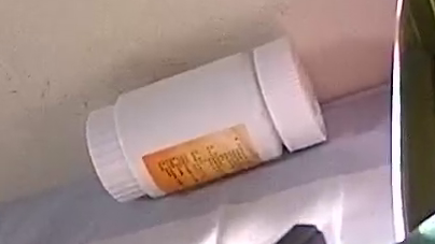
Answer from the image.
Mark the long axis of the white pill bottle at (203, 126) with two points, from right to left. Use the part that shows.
(314, 87) and (92, 166)
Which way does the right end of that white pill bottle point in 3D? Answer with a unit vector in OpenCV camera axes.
x=0.92, y=-0.33, z=-0.19
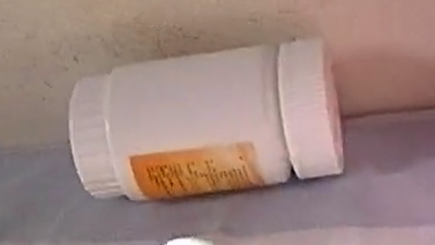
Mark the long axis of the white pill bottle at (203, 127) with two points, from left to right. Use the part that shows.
(70, 152) and (339, 103)
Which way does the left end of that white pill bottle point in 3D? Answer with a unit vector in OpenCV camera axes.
x=-0.97, y=0.17, z=0.20
